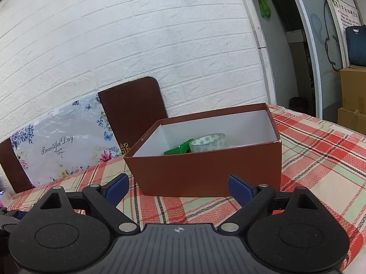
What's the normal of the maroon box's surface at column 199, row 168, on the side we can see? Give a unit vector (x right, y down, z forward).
[-0.28, 0.50, -0.82]
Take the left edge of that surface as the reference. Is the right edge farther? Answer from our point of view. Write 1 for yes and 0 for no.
0
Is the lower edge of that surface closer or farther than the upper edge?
Farther
